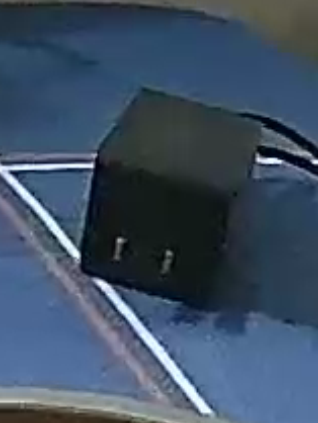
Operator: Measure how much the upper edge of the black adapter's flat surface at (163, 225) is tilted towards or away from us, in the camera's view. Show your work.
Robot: Normal (right, down, forward): [-0.16, 0.38, -0.91]
Result: towards by 23 degrees
